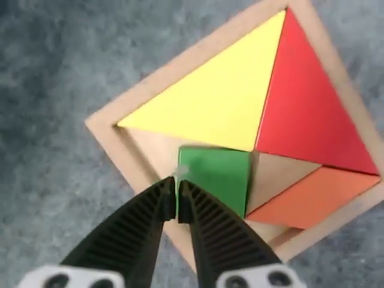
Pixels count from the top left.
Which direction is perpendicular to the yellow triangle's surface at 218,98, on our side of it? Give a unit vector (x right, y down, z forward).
[0.02, 0.15, -0.99]
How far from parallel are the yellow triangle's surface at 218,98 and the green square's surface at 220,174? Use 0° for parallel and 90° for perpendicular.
0 deg
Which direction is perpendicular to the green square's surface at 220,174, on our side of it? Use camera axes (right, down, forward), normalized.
[0.02, 0.15, -0.99]
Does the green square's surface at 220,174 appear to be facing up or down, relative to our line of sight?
Down
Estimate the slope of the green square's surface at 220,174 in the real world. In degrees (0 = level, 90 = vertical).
2 deg
